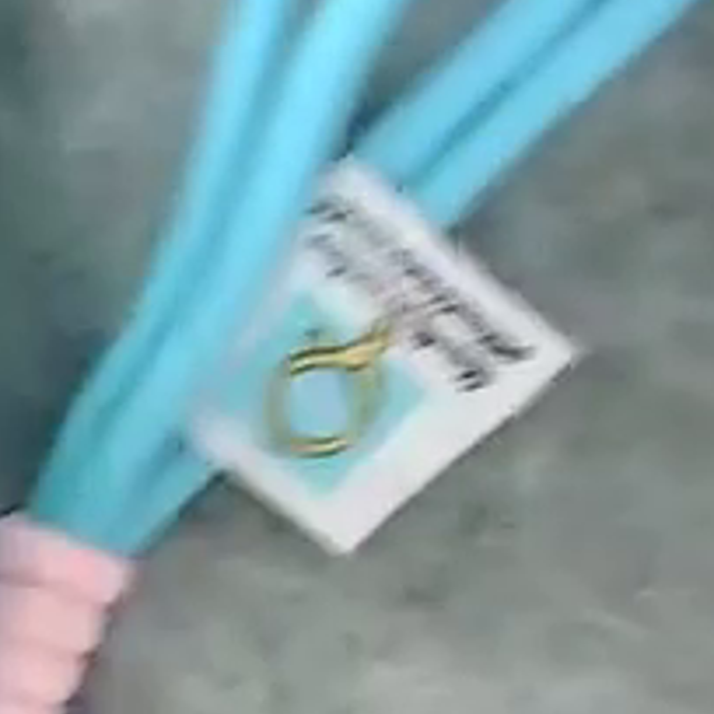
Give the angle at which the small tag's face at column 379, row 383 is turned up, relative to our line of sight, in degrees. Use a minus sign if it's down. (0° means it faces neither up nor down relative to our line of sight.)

-11

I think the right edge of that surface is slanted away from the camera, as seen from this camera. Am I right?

Yes

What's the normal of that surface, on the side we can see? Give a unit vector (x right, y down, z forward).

x=0.17, y=0.16, z=-0.97

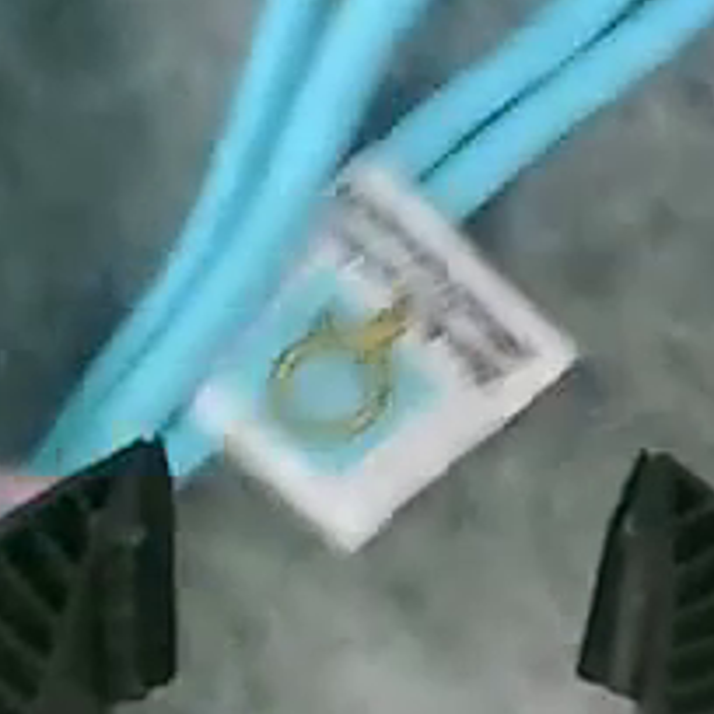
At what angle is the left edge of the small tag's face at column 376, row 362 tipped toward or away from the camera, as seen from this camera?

4 degrees toward

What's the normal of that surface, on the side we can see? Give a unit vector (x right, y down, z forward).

x=0.07, y=0.14, z=-0.99

